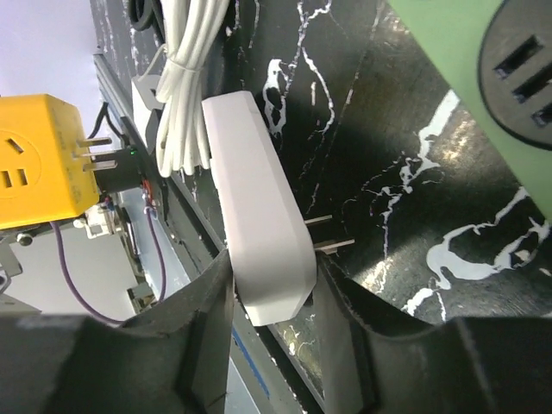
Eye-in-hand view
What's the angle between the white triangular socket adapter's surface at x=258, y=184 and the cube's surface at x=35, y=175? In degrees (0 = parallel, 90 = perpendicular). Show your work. Normal (right, down, forward): [-0.03, -0.64, -0.77]
Other normal: [0.29, 0.18, -0.94]
Result: 53 degrees.
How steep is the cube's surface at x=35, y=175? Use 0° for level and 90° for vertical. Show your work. Normal (right, down, forward): [0.29, 0.18, -0.94]
Up: [-0.83, 0.27, -0.49]
Result: 74 degrees.
